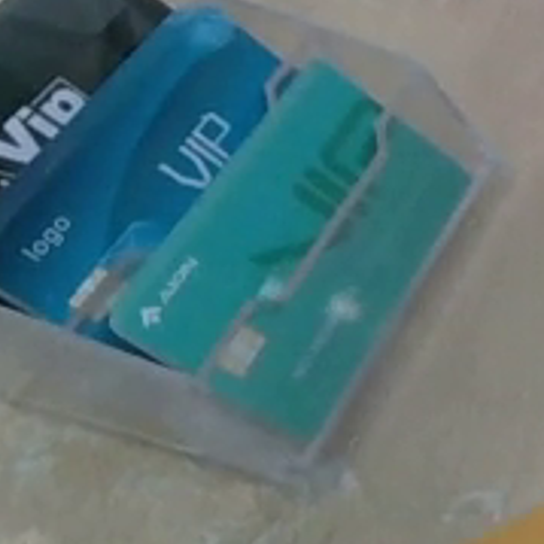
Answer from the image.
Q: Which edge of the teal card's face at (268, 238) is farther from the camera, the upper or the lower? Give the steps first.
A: Normal (right, down, forward): x=0.30, y=-0.24, z=-0.92
Result: The upper edge.
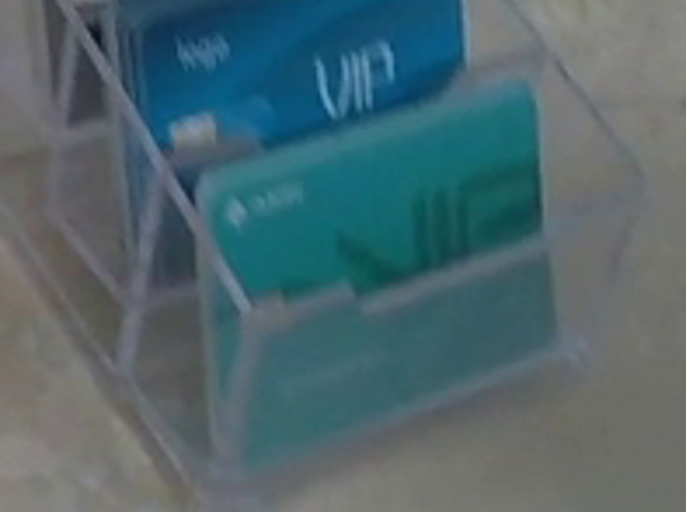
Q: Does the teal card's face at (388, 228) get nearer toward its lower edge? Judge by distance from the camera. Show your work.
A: Normal (right, down, forward): x=0.72, y=0.12, z=-0.69
Result: No.
